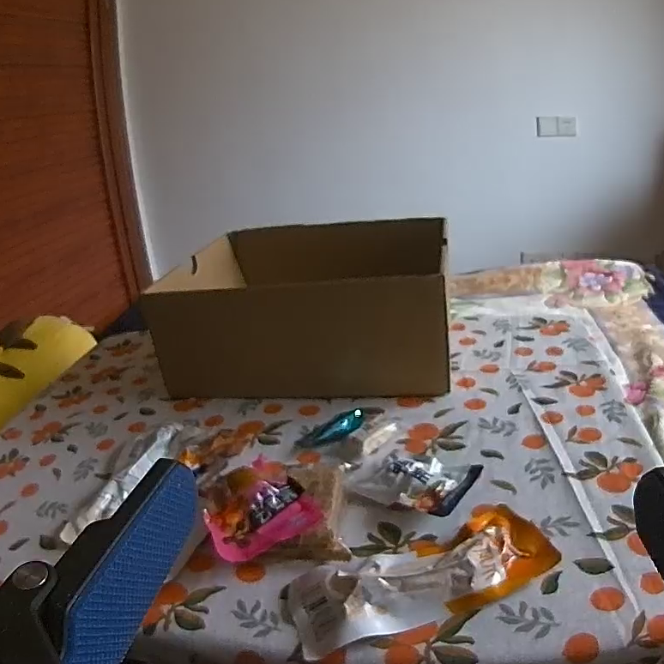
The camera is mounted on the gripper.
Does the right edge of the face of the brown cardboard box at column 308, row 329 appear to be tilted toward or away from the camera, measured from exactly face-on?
toward
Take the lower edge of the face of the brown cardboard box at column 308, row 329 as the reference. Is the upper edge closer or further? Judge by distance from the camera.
closer
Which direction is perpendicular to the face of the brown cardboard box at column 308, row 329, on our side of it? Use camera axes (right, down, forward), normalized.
(-0.19, 0.45, -0.87)
